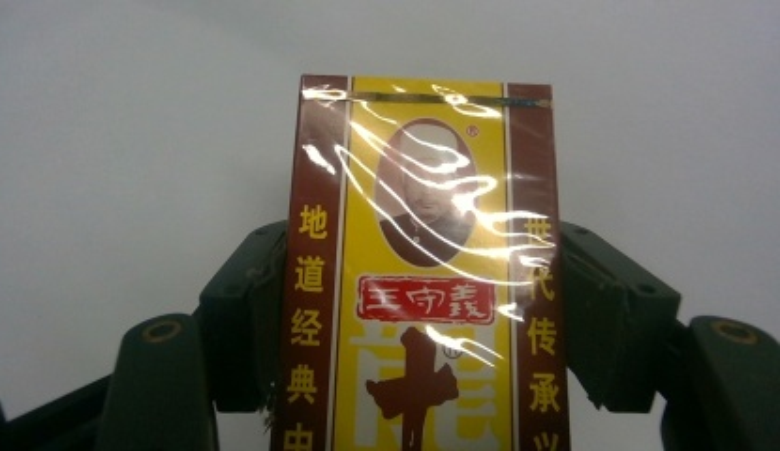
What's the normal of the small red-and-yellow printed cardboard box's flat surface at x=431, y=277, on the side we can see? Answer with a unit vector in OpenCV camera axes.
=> [0.01, -0.22, -0.98]
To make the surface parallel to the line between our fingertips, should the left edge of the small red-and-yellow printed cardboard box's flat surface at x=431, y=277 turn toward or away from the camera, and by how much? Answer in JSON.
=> {"turn": "toward", "degrees": 1}
